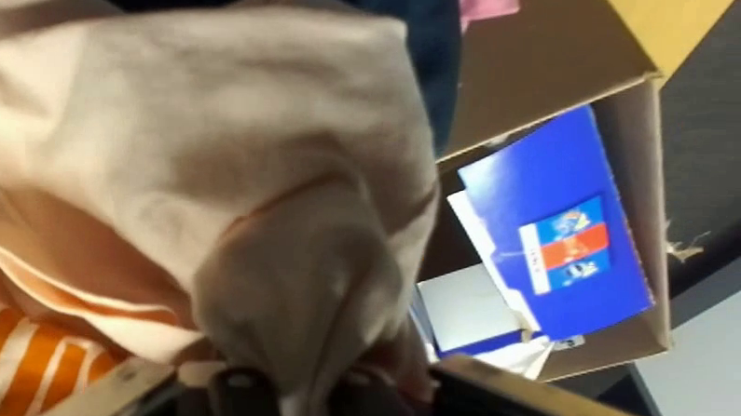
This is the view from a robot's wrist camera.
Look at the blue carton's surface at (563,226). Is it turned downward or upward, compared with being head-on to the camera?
downward
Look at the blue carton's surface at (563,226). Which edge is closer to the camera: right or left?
the left edge
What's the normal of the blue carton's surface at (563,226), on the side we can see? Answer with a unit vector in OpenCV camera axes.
[0.23, 0.62, -0.75]
